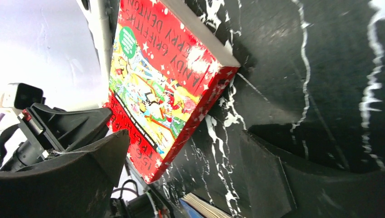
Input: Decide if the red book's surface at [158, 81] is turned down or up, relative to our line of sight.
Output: down
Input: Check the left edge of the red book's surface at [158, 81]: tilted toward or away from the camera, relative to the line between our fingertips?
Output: away
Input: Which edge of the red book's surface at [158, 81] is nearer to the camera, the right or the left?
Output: right
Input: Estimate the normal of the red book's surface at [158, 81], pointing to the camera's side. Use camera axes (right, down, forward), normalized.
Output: x=-0.71, y=0.22, z=-0.67
